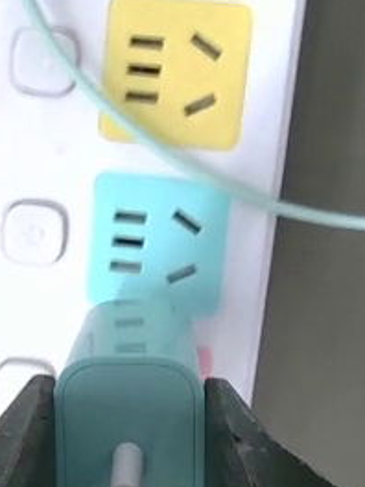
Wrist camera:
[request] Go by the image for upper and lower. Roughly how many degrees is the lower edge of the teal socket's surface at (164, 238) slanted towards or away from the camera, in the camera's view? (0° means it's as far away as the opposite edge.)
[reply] Away by 6°
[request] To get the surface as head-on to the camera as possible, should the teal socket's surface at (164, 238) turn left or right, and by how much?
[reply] Turn it right by 2°
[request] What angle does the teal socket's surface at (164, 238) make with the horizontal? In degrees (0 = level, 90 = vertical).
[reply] 3°
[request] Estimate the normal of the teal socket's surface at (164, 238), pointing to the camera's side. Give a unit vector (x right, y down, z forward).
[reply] (-0.01, 0.11, -0.99)
